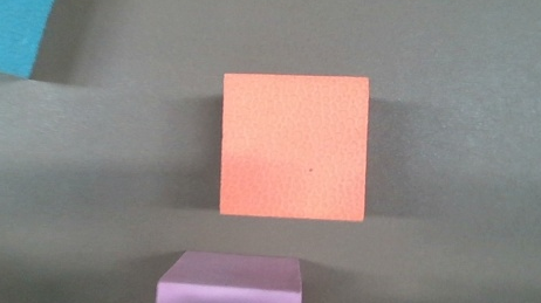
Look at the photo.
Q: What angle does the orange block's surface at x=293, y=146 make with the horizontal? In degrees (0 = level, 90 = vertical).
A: 0 degrees
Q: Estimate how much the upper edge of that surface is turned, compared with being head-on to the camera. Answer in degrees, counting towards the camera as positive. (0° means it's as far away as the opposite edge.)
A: 0
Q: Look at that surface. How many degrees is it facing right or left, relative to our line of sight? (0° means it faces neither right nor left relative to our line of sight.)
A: 0 degrees
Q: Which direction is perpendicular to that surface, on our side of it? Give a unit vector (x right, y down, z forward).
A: (-0.05, 0.01, -1.00)
